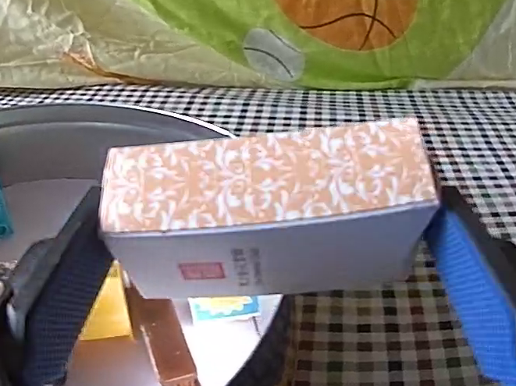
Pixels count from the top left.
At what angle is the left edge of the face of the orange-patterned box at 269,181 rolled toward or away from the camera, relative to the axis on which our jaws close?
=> away by 4 degrees
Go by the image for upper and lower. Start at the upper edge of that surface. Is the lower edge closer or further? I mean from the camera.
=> closer
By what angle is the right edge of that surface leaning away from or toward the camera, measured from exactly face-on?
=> toward by 4 degrees
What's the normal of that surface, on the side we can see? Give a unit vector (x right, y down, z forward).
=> x=-0.08, y=-0.47, z=-0.88
